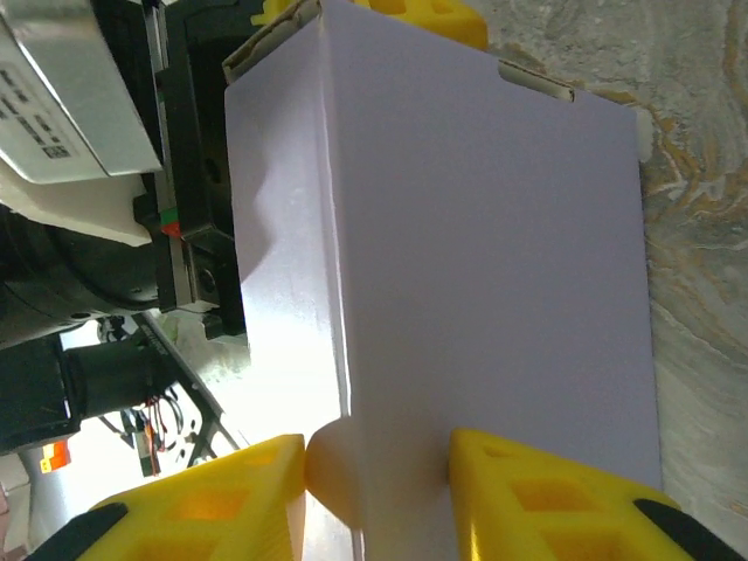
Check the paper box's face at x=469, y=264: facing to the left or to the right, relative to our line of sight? right
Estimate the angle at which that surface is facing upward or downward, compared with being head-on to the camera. up by 4 degrees
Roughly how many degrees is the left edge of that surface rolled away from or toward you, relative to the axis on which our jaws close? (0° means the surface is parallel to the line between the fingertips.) toward by 40 degrees
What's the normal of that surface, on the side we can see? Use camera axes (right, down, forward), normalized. x=0.64, y=-0.02, z=-0.77
